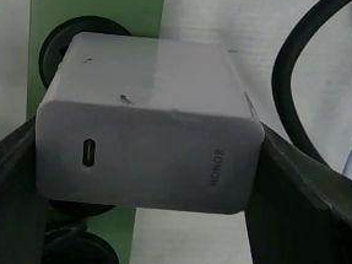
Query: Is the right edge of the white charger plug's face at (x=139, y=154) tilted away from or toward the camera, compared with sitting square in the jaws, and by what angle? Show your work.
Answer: Normal (right, down, forward): (0.02, 0.44, -0.90)
Line between the fingertips: (1.00, 0.00, 0.05)
Result: 1 deg toward.
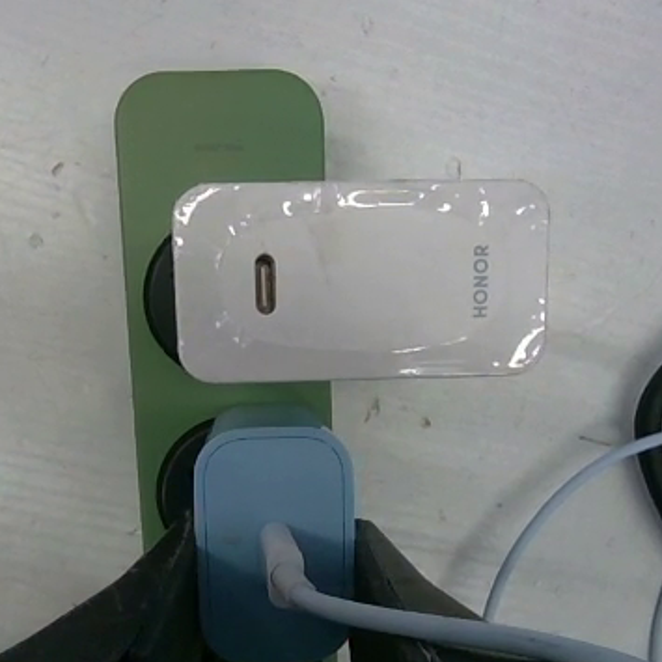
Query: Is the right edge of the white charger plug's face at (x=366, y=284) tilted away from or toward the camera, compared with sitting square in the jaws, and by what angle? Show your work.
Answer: Normal (right, down, forward): (0.11, 0.00, -0.99)
Line between the fingertips: (1.00, 0.01, 0.06)
Result: 3 deg away.
